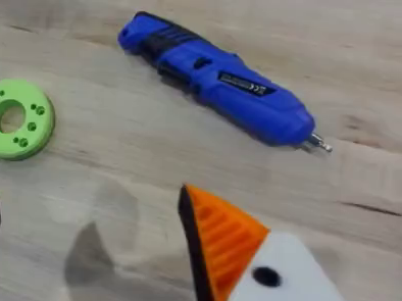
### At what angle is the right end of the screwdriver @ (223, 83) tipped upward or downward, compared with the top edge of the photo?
down by 33°

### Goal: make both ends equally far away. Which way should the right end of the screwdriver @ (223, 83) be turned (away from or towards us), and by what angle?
turn it away from us by 6°

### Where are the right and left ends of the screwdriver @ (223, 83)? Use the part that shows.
(330, 152) and (127, 21)

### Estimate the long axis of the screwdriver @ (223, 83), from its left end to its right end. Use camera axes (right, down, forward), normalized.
x=0.80, y=0.60, z=-0.04

